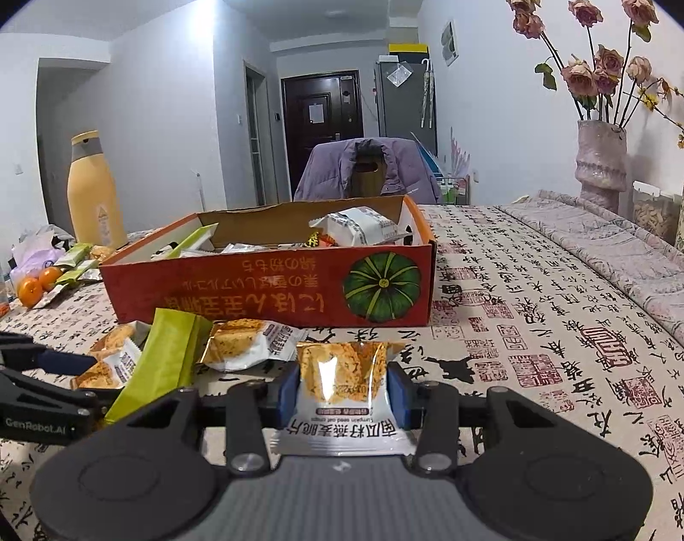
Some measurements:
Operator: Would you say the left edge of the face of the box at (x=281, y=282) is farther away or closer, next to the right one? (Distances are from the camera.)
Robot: Farther away
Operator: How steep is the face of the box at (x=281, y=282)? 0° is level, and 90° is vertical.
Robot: 87°
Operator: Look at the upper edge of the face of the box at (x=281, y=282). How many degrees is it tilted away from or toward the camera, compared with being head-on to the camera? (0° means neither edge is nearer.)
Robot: 28° toward
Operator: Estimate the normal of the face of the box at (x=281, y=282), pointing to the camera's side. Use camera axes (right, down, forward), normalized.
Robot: x=-0.09, y=0.42, z=-0.90
